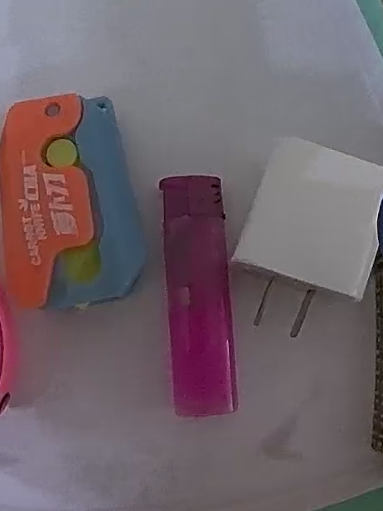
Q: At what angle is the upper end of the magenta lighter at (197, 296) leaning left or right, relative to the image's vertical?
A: Left by 5°.
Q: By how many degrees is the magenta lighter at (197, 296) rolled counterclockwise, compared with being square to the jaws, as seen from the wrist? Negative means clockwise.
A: 5
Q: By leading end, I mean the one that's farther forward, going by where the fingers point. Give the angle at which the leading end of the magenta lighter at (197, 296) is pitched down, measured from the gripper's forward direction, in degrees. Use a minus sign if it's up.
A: -46
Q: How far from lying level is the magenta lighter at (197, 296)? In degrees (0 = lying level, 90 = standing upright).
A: 3°.
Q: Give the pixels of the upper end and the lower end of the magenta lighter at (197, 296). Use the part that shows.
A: (187, 175) and (206, 416)
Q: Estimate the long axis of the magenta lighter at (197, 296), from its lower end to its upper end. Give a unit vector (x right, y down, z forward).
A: [-0.08, -0.99, 0.08]
